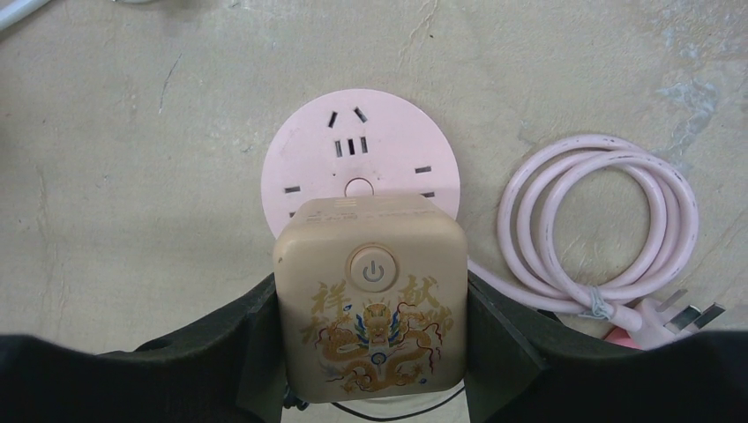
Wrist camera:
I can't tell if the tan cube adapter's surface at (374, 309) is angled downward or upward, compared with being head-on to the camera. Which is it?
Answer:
Down.
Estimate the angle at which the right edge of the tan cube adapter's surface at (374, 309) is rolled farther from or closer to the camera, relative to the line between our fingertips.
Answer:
3 degrees farther.
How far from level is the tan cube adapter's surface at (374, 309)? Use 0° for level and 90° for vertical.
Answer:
7 degrees.
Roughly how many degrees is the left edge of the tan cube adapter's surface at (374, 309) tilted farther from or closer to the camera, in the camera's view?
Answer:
3 degrees closer.
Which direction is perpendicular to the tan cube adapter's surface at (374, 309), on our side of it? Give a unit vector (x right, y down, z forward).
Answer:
(0.04, 0.15, -0.99)
